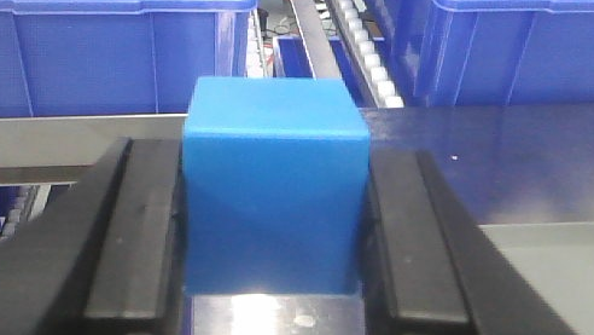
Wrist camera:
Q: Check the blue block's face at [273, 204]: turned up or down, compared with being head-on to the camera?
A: down
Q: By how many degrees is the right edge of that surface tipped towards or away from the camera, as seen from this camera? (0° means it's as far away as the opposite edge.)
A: 1 deg away
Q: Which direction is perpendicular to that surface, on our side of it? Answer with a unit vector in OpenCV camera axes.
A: x=0.05, y=0.61, z=-0.79
